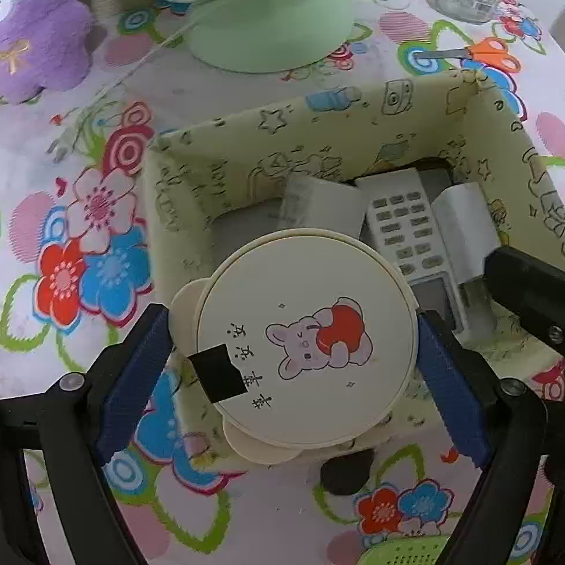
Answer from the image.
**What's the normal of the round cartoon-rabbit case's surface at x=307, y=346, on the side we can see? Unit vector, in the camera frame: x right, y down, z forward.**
[-0.04, -0.08, -1.00]

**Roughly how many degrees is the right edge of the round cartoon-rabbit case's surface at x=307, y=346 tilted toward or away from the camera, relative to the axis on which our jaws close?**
toward by 2°

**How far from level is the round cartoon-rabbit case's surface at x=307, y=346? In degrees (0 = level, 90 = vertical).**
6°

